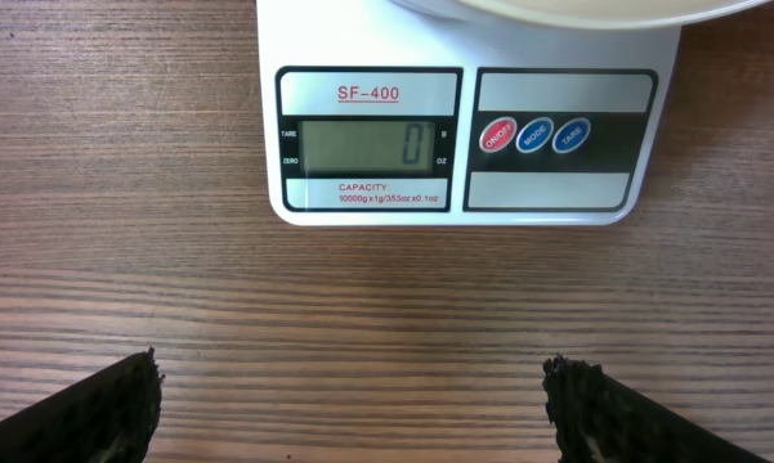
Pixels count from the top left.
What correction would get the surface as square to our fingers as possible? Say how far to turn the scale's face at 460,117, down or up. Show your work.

Normal (right, down, forward): (0.08, 0.37, -0.93)
Fingers: (-0.05, -0.44, 0.90)
Result: Turn it down by 5 deg

